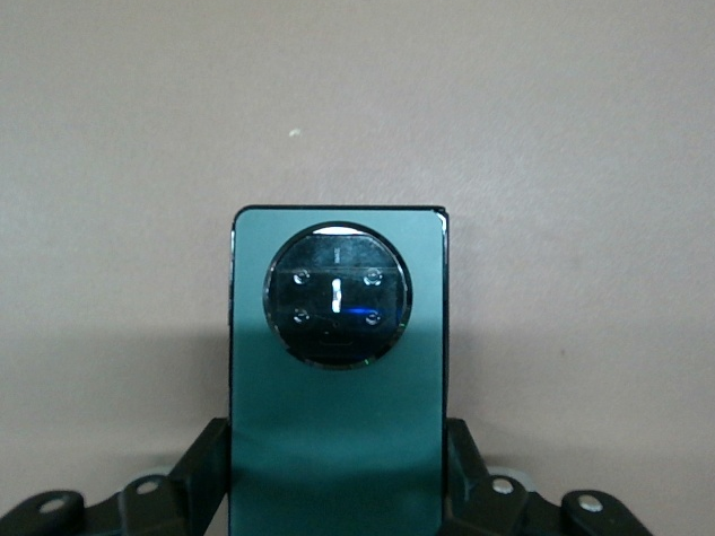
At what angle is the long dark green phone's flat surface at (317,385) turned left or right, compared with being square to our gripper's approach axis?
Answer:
2 degrees left
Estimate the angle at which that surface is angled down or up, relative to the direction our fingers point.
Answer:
6 degrees up
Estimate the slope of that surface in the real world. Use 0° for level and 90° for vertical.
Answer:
2 degrees
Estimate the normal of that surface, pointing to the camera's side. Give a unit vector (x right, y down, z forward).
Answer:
x=-0.05, y=-0.01, z=-1.00
